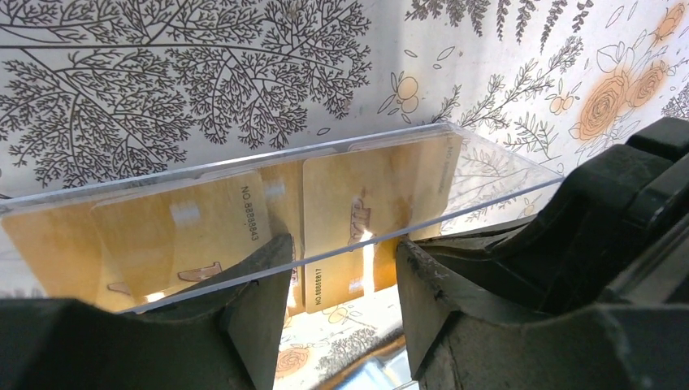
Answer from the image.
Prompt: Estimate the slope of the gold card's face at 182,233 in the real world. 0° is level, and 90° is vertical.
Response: 16°

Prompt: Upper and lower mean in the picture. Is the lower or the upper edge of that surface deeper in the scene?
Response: lower

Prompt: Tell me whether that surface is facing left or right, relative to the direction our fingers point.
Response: right

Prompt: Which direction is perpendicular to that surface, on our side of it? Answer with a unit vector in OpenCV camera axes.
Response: (0.41, 0.25, -0.88)

